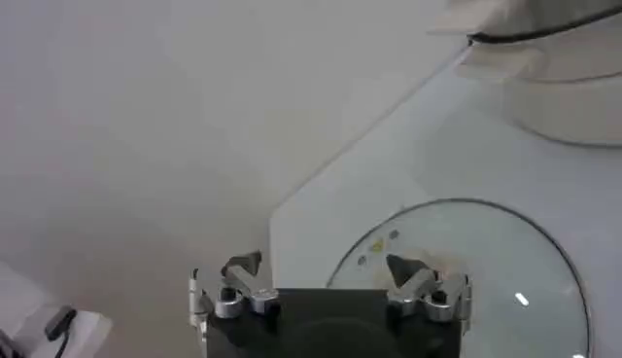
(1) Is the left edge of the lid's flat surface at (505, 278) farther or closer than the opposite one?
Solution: farther
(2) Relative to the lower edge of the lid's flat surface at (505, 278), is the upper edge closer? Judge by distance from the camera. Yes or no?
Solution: no
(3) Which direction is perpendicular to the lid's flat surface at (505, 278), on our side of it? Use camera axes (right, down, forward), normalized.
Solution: (-0.64, -0.64, -0.43)
